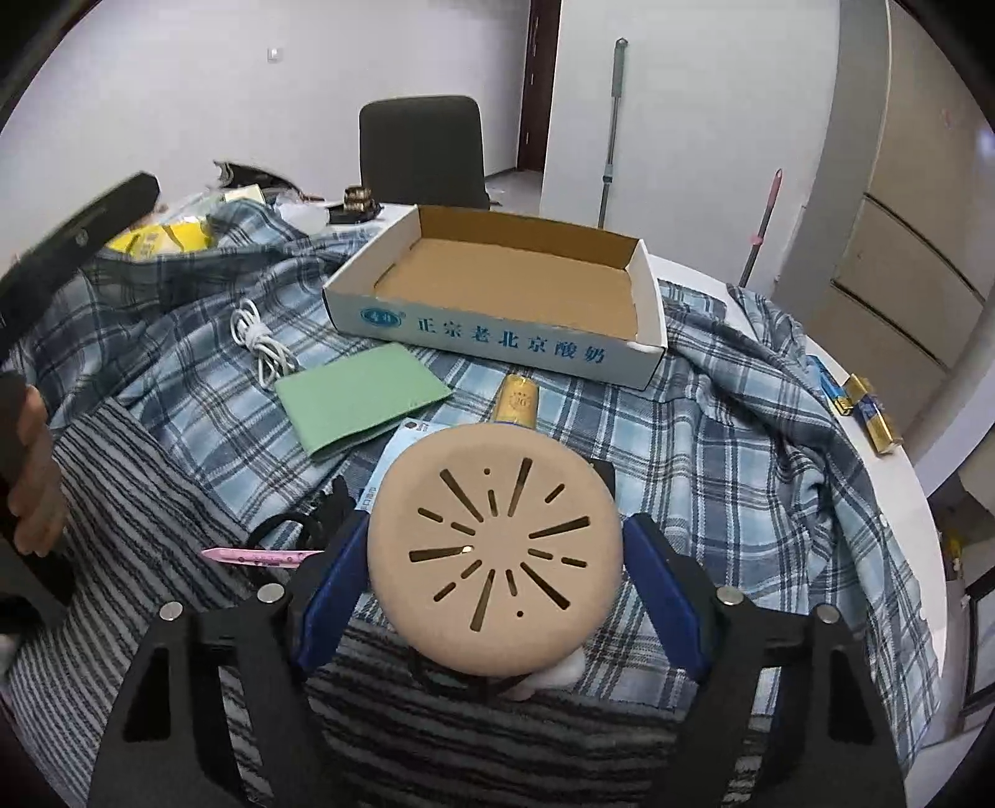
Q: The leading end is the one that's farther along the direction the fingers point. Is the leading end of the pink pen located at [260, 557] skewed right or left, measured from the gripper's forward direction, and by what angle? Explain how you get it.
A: Ends: right [320, 558]; left [201, 554]
Axis, left to right (right, down, forward): (0.79, 0.12, 0.60)
Fingers: (-0.01, -0.23, 0.97)
Result: right by 55°
